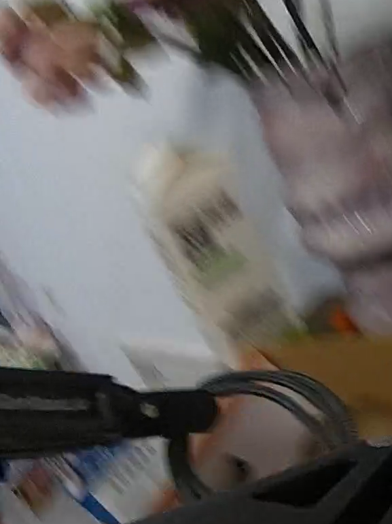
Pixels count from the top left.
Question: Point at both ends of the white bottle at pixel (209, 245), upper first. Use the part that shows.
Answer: (164, 137) and (264, 348)

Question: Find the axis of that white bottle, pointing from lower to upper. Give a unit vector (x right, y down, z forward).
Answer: (-0.47, -0.84, -0.27)

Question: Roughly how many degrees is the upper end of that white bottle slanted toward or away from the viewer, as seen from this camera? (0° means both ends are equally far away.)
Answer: toward the viewer by 15°

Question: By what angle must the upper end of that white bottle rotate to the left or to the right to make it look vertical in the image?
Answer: turn it to the right by 25°

